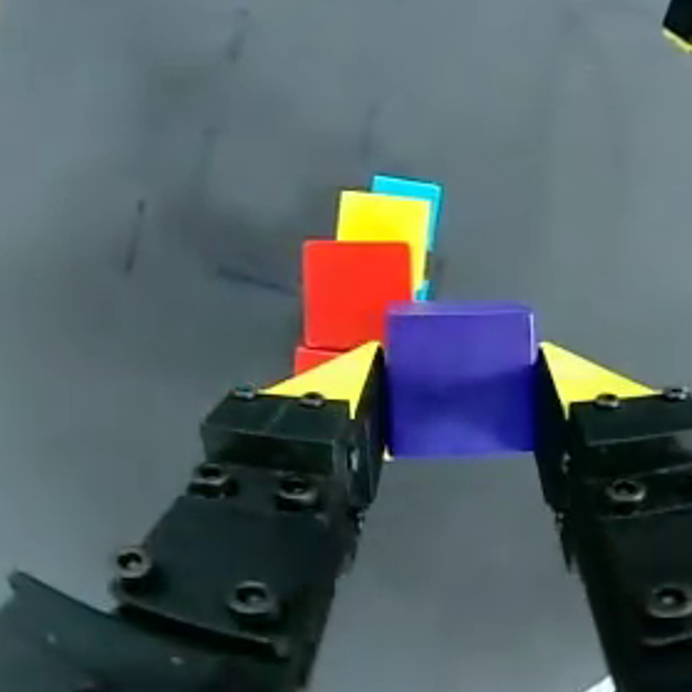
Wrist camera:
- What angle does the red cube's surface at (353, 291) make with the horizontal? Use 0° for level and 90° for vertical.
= 1°
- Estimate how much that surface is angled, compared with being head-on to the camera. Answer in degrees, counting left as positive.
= 5
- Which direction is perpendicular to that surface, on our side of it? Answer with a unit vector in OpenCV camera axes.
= x=-0.10, y=0.15, z=-0.98
